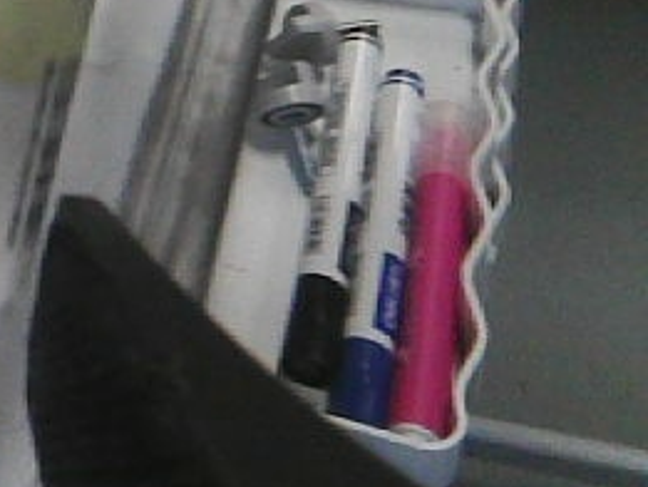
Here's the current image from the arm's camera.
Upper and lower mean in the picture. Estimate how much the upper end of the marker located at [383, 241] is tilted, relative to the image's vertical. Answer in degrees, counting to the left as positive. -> -7
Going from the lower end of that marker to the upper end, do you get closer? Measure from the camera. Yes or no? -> No
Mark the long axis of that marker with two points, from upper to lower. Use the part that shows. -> [405, 69] and [360, 422]
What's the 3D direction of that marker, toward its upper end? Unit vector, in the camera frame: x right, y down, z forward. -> x=0.16, y=-0.82, z=0.55
